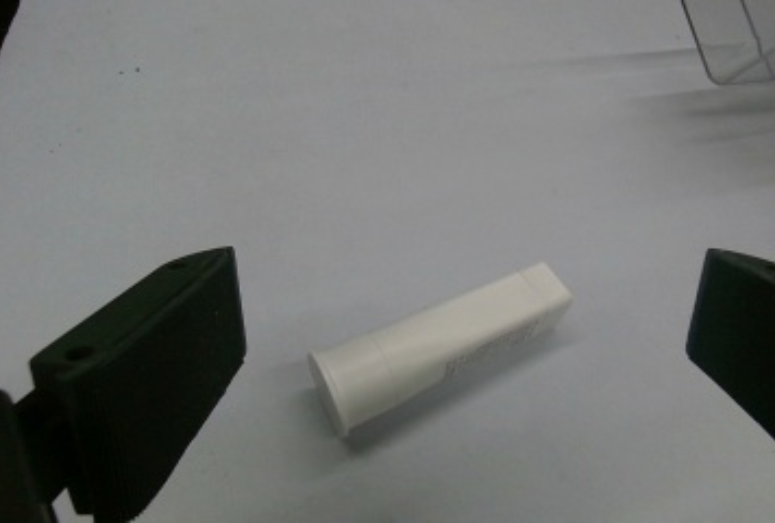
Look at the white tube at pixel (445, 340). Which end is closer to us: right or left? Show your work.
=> Ends: right (565, 283); left (322, 398)
Axis, left to right (right, down, forward): (0.89, -0.33, 0.31)
Result: the left end
